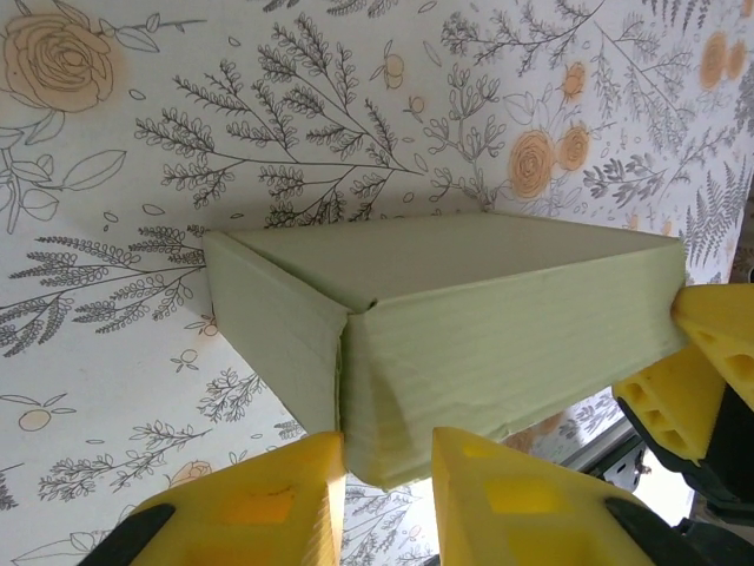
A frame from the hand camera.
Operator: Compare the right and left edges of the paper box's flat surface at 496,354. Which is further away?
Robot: right
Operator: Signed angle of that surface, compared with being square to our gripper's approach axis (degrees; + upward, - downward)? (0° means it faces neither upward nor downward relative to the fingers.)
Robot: 21
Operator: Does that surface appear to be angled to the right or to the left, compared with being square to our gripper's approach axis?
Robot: right
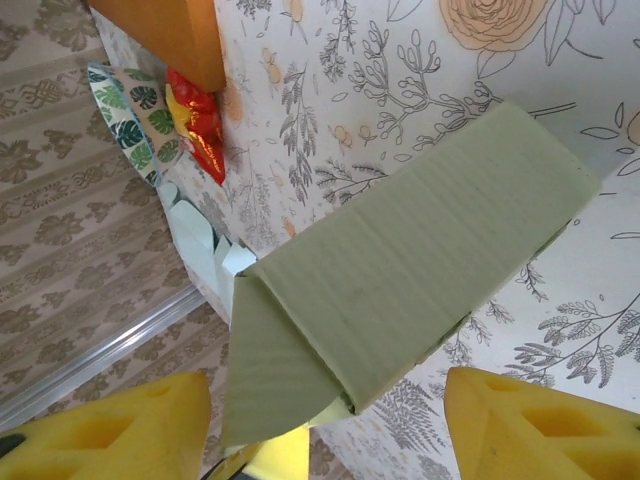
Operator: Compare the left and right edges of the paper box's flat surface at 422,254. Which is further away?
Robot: right
